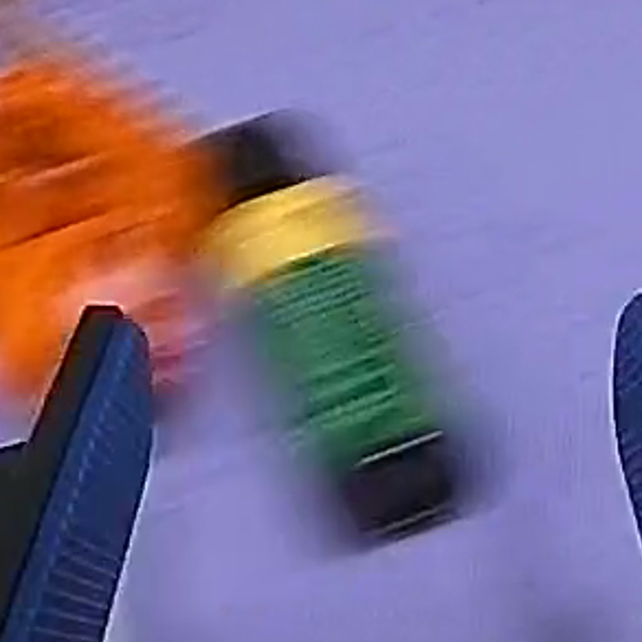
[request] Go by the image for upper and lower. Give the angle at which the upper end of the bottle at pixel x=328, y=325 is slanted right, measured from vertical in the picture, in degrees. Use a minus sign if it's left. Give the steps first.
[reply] Ends: upper x=242, y=123; lower x=417, y=526
Result: -24
